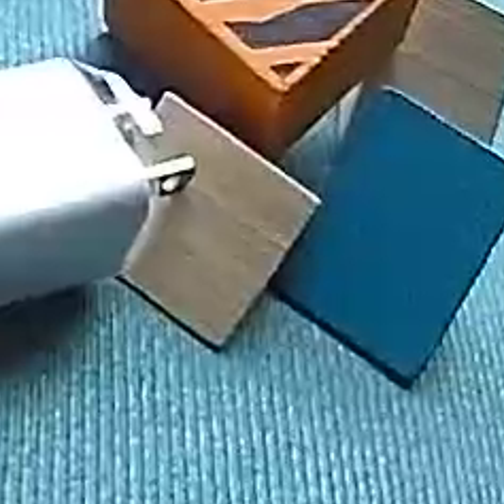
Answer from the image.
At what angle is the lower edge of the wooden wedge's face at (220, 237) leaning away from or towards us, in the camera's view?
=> 7° towards
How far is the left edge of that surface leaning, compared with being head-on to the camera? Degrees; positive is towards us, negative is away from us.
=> 0
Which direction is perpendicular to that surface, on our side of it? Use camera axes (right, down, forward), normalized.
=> [0.02, -0.11, -0.99]
